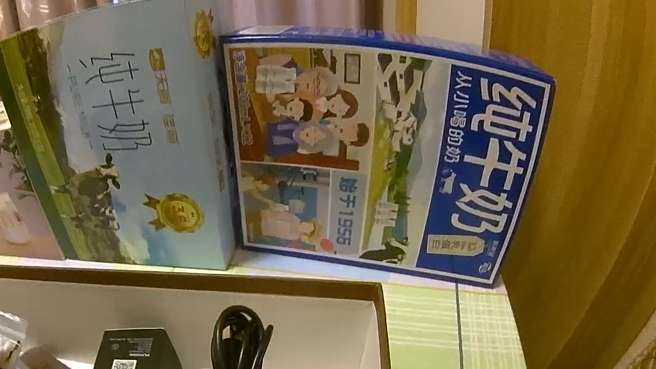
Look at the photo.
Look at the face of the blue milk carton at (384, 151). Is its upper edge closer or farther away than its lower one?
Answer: closer
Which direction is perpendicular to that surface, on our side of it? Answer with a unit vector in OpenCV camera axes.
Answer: (-0.13, 0.46, -0.88)
